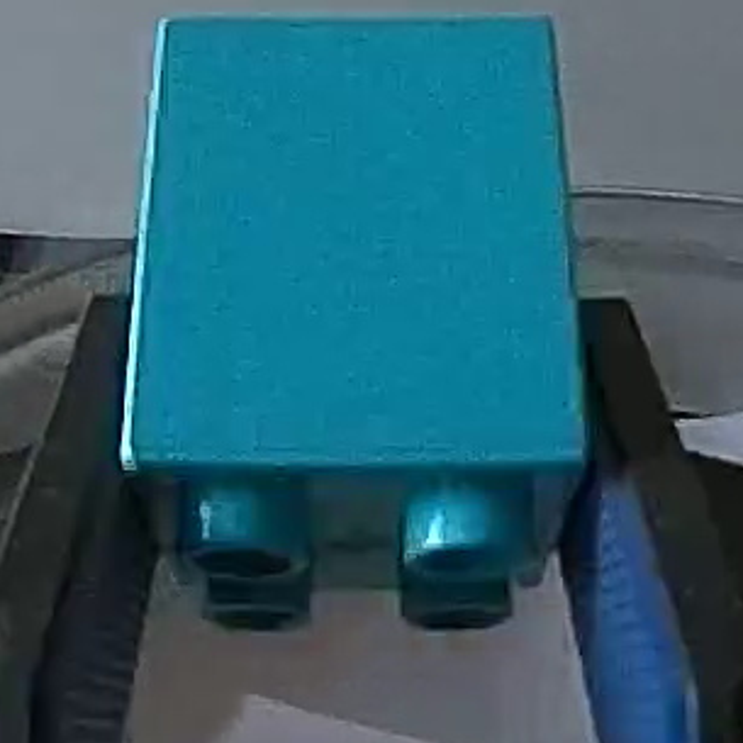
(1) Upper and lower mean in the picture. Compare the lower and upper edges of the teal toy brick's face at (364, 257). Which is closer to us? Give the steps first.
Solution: Normal (right, down, forward): x=0.02, y=-0.41, z=-0.91
Result: lower
